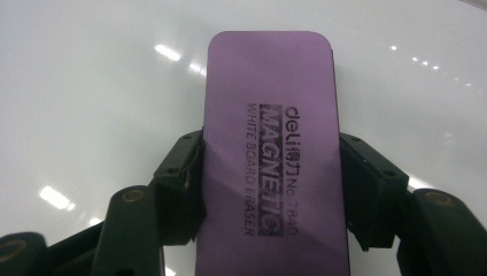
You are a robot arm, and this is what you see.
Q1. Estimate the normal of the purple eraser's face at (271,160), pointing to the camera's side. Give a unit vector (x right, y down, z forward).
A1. x=-0.03, y=-0.22, z=-0.98

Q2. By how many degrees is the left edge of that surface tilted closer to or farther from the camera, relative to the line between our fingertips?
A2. Farther from the camera by 2 degrees.

